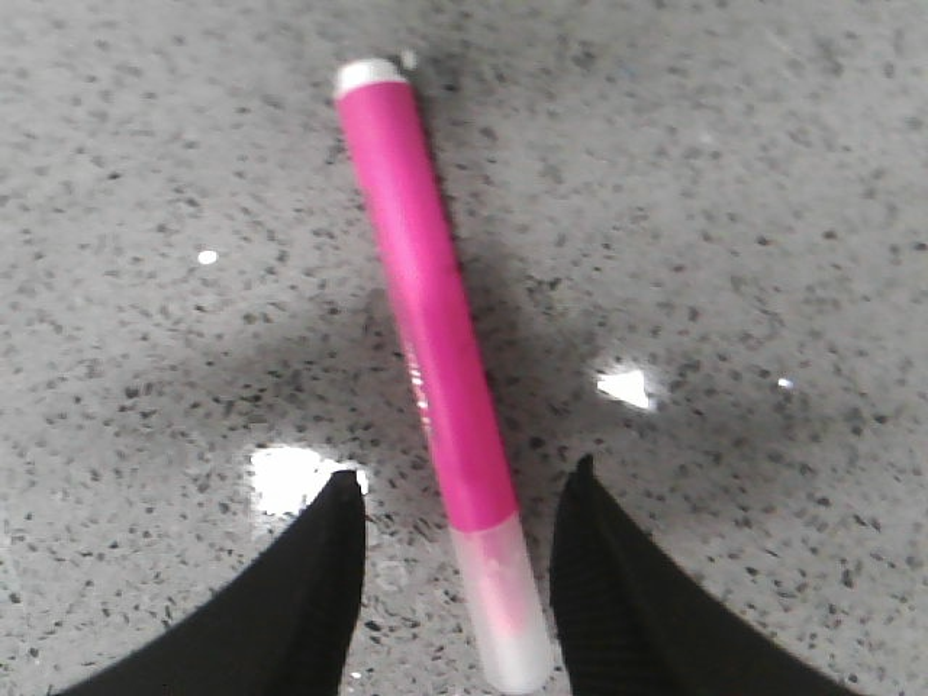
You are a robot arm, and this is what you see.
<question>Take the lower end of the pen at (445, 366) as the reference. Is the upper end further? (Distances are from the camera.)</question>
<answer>nope</answer>
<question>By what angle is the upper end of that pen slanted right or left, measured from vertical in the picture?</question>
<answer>15 degrees left</answer>
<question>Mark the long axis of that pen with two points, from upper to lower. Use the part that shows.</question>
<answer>(365, 58) and (529, 692)</answer>
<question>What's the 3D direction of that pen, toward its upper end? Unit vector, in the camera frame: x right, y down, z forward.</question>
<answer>x=-0.24, y=-0.96, z=-0.15</answer>
